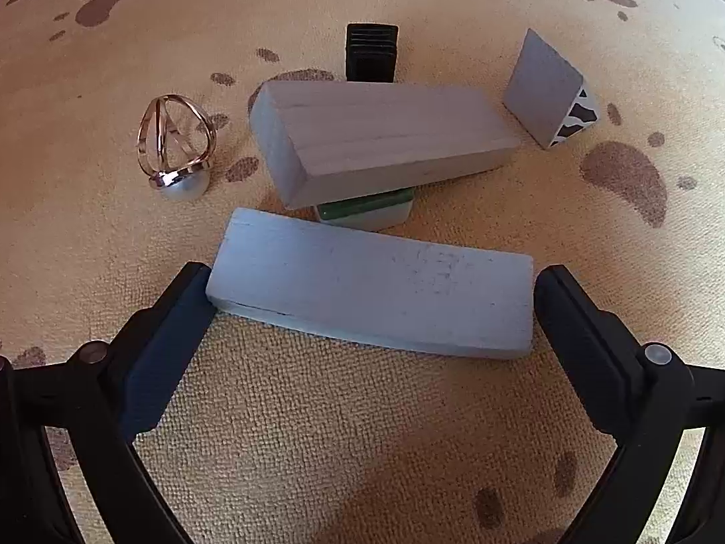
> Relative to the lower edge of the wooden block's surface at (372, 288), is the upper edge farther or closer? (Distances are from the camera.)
farther
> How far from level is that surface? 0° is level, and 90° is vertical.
1 degree
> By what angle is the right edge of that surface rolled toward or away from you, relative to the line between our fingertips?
away by 1 degree
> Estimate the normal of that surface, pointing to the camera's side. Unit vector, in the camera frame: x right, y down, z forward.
(0.01, -0.33, -0.95)
